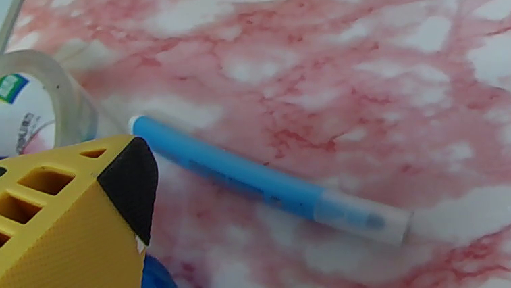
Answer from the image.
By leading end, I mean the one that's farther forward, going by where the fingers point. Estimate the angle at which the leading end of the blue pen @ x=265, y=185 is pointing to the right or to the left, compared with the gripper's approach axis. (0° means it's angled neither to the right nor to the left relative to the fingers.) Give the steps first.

Ends: left x=131, y=120; right x=407, y=231
Axis, right to left (right, down, forward): [-0.85, -0.33, 0.41]
Fingers: [0.12, -0.79, 0.60]
Result: left by 66 degrees

